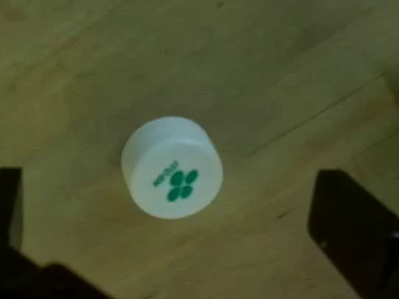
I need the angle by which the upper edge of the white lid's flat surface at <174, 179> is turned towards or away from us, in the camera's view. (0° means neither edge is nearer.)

Towards us by 28 degrees.

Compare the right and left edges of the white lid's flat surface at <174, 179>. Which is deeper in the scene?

The right edge.

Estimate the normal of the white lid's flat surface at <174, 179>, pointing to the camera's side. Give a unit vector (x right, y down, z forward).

x=0.28, y=0.41, z=-0.87

